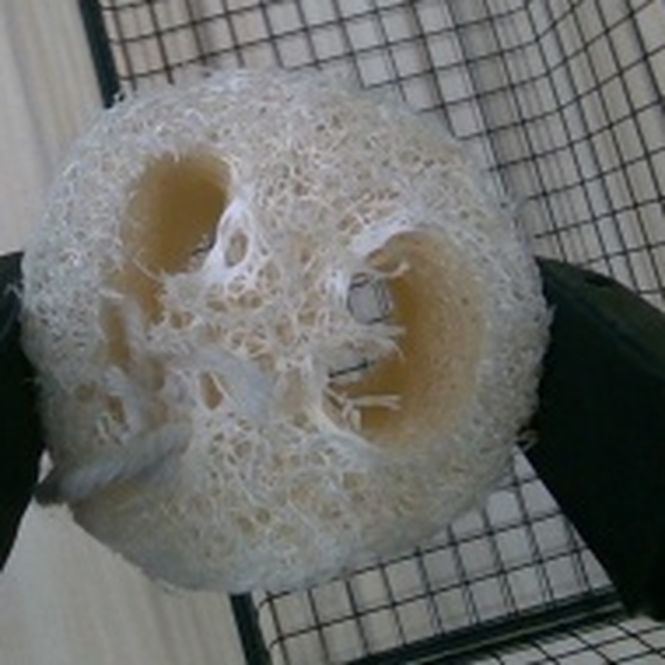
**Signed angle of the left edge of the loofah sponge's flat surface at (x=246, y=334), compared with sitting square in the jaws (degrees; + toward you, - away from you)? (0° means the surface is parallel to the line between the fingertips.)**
0

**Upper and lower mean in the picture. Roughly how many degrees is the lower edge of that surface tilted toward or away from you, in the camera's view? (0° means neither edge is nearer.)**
3 degrees toward

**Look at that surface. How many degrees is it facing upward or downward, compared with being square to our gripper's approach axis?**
28 degrees up

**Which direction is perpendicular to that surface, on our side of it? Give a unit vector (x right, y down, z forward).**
[0.17, -0.06, -0.98]

